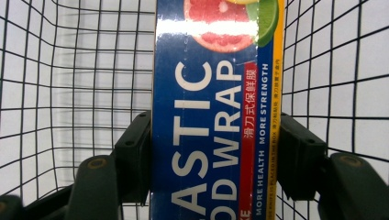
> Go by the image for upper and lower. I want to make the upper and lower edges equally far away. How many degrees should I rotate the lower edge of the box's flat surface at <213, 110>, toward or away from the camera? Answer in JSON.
{"turn": "toward", "degrees": 1}
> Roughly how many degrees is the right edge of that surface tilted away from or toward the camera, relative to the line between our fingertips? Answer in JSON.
{"direction": "toward", "degrees": 1}
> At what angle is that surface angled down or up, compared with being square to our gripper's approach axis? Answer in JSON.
{"direction": "up", "degrees": 17}
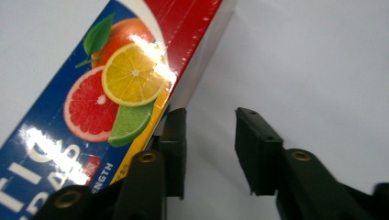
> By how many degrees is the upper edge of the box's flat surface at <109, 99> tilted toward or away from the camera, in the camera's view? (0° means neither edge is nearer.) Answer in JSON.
{"direction": "away", "degrees": 17}
